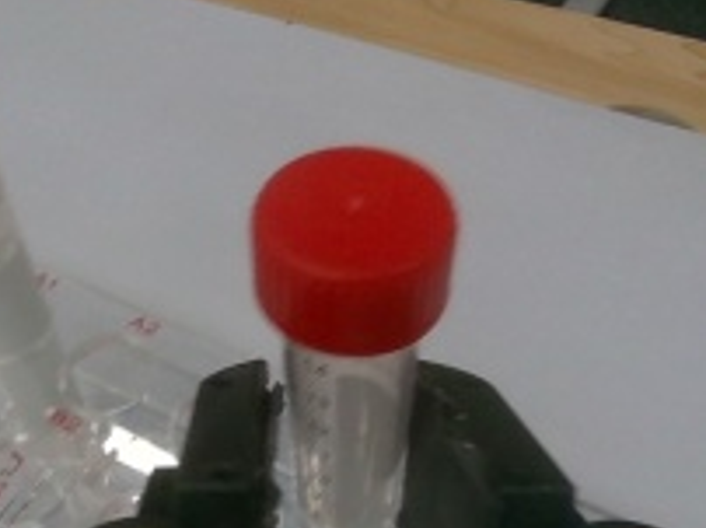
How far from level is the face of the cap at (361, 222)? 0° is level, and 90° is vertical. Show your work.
Normal (right, down, forward): [0.05, -0.66, -0.75]
Up: [0.05, -0.69, -0.72]
Result: 3 degrees.
